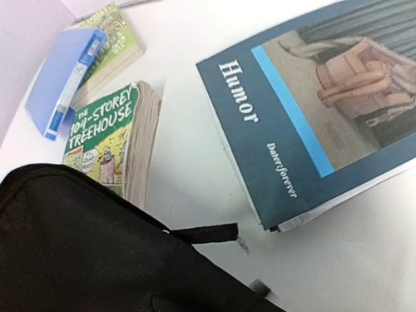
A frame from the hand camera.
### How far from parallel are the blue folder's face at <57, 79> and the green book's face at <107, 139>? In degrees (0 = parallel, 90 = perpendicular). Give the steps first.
Normal (right, down, forward): (-0.60, -0.28, -0.75)
Other normal: (-0.48, -0.35, -0.80)
Result: 8 degrees

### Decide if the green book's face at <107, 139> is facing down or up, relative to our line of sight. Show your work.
Normal (right, down, forward): (-0.48, -0.35, -0.80)
Result: up

